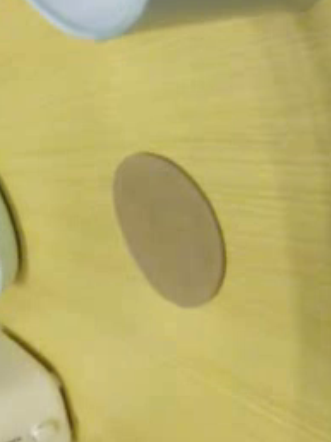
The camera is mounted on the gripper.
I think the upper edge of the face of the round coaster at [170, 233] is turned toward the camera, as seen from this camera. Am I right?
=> yes
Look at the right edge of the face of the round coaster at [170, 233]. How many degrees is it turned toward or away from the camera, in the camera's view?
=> 54 degrees toward
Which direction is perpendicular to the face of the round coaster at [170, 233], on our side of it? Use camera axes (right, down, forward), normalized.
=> [-0.77, 0.30, -0.56]
